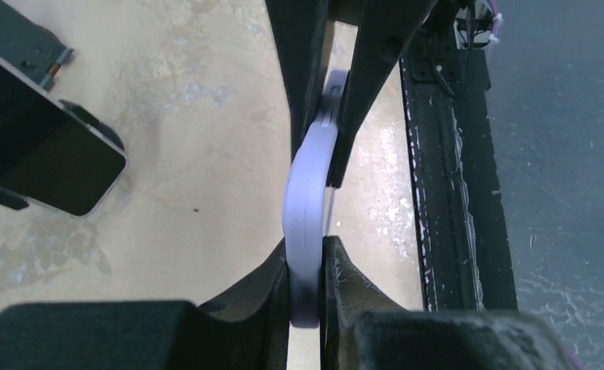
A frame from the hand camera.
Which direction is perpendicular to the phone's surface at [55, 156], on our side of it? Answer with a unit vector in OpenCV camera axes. [0.87, 0.37, -0.32]
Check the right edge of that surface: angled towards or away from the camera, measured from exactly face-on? away
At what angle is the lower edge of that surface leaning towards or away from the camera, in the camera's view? away by 23 degrees
